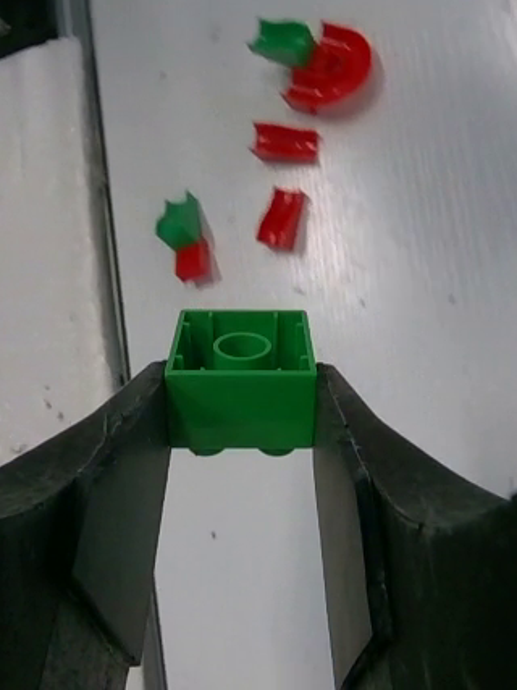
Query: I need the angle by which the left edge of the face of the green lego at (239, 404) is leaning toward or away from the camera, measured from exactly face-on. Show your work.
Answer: Normal (right, down, forward): x=-0.02, y=0.50, z=-0.86
Result: away by 3°
